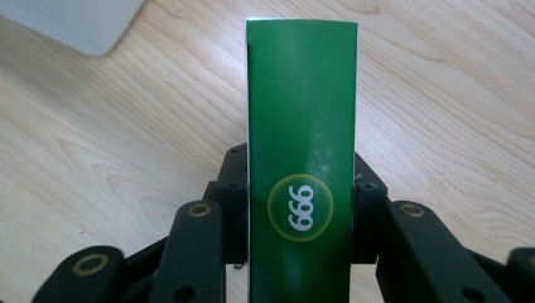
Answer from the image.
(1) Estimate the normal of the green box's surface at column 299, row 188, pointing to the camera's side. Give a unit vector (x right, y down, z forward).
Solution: (-0.01, 0.08, -1.00)
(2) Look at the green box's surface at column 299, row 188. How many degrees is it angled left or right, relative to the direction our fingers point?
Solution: left by 1°
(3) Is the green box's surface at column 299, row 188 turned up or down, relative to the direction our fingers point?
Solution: up
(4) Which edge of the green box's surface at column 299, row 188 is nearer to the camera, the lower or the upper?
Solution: upper
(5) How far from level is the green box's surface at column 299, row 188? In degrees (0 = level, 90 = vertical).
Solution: 4°
